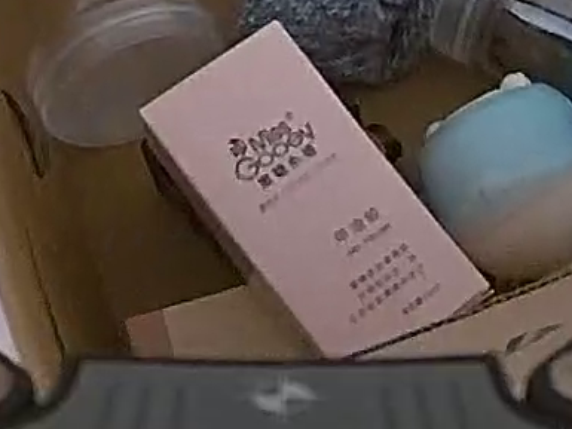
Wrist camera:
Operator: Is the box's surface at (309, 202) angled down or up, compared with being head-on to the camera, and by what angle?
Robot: Up by 14 deg.
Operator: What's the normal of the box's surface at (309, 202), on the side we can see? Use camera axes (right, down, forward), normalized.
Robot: [0.05, -0.23, -0.97]
